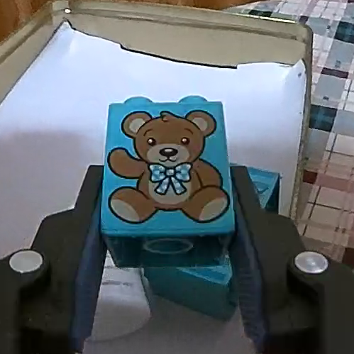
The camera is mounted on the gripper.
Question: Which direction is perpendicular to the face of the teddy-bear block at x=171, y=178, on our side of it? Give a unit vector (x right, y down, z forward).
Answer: x=-0.01, y=-0.43, z=-0.90

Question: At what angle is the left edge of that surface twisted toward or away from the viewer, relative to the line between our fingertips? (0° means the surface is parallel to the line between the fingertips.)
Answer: Away by 2 degrees

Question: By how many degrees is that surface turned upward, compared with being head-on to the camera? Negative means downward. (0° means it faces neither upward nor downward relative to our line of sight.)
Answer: 25

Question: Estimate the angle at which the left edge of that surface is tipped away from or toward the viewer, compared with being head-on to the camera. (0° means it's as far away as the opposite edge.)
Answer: Away by 1 degree

